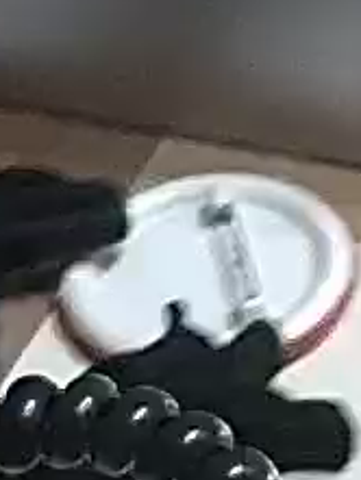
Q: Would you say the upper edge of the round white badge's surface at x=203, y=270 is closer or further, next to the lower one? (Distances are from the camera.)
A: further
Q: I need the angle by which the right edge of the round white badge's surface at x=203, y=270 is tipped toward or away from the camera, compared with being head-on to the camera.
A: toward by 8°
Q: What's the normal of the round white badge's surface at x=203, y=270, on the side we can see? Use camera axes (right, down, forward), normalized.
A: (-0.10, -0.77, -0.63)
